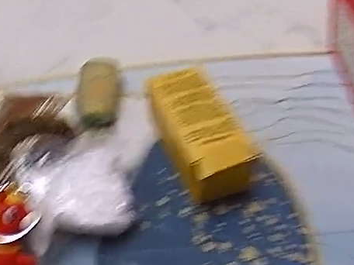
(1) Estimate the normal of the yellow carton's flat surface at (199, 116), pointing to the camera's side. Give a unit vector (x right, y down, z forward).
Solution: [-0.09, -0.73, -0.68]
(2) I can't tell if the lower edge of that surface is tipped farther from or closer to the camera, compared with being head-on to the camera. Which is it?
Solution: Closer
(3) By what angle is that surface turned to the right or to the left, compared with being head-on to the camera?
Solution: Left by 6 degrees
